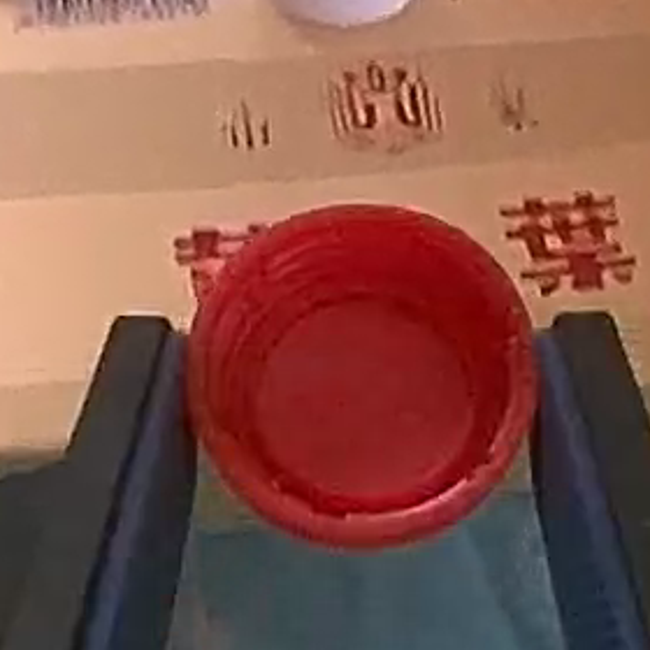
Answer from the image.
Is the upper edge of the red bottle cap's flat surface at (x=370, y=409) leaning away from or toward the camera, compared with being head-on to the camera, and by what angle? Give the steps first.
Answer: Normal (right, down, forward): [0.09, -0.19, -0.98]
Result: 8 degrees away from the camera
